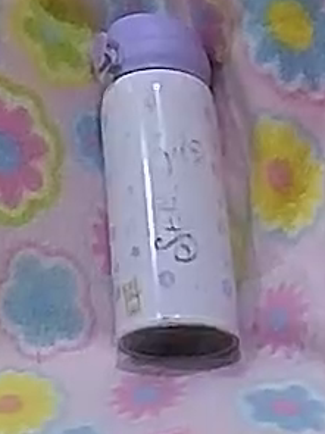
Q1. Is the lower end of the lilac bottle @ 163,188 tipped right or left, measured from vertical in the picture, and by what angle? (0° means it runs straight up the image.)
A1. Right by 5 degrees

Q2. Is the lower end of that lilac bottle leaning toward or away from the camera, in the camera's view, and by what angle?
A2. Toward by 28 degrees

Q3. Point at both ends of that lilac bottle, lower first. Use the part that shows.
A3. 174,366 and 146,13

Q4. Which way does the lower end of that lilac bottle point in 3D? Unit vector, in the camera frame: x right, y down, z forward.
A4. x=0.04, y=0.90, z=-0.44

